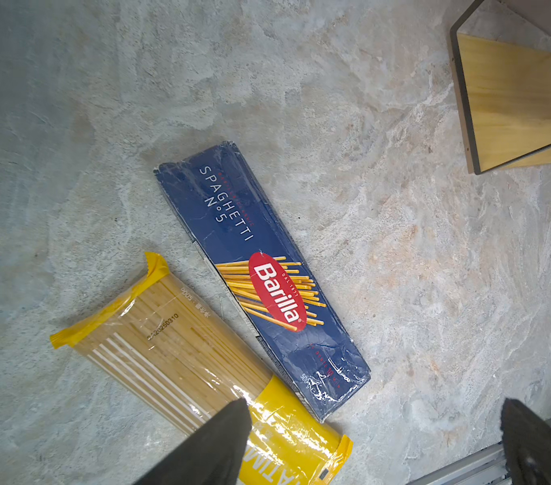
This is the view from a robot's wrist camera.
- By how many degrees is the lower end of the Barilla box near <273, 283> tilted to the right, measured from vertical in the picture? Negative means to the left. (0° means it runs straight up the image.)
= 32
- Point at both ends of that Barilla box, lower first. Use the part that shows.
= <346, 401> and <191, 151>
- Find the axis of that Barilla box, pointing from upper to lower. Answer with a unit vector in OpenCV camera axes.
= [0.51, 0.86, 0.01]
